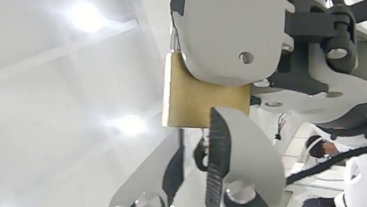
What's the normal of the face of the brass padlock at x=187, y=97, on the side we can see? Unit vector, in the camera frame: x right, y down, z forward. (-0.03, 0.12, -0.99)
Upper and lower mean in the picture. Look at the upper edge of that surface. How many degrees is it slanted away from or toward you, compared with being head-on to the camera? 5 degrees toward.
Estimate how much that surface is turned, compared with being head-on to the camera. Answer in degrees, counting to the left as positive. 1
